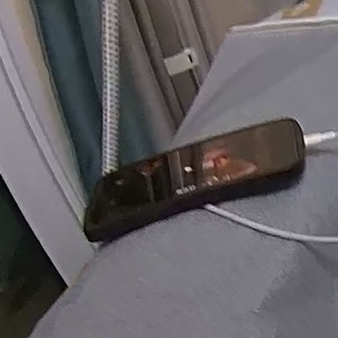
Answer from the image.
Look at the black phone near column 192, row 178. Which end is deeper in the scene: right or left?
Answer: the left end
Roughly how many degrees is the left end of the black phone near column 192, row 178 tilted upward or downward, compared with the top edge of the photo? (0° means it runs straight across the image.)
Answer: downward by 17 deg
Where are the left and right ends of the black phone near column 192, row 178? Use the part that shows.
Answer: column 80, row 216 and column 306, row 147
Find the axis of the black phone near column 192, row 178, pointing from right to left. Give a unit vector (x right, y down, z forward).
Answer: x=-0.94, y=0.23, z=0.24
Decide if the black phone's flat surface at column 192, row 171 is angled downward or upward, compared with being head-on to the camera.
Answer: upward
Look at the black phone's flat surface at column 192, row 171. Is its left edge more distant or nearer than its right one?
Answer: more distant
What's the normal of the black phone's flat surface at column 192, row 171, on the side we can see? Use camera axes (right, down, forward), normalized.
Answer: x=-0.33, y=-0.82, z=-0.48
